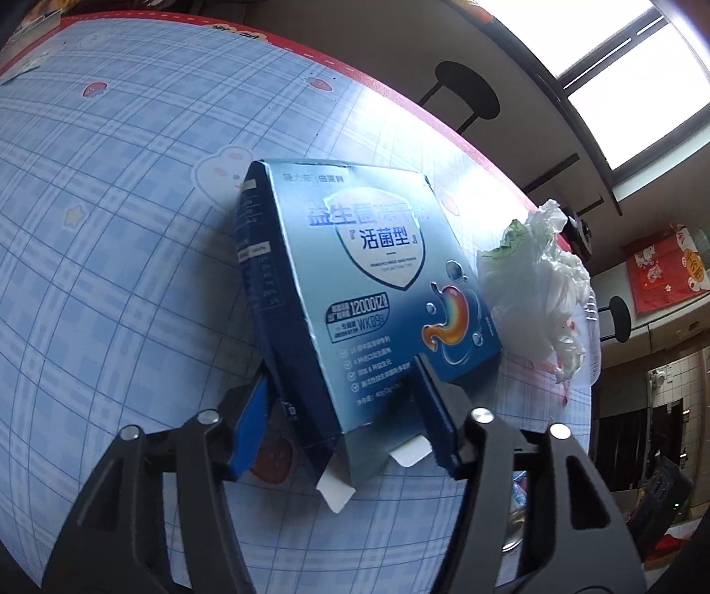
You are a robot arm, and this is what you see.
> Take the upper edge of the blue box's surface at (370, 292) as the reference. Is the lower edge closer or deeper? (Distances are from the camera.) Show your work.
Normal (right, down, forward): x=0.48, y=-0.28, z=-0.83
Result: Closer.
